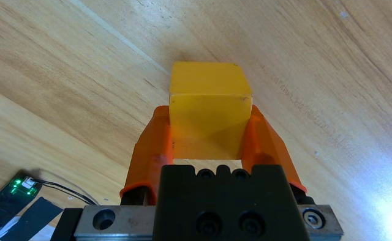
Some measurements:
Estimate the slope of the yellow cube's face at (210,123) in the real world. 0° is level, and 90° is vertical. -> 1°
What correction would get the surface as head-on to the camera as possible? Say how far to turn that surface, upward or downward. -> turn it 36° upward
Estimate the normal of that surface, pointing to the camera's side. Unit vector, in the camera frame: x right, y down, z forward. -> [0.00, 0.57, -0.82]
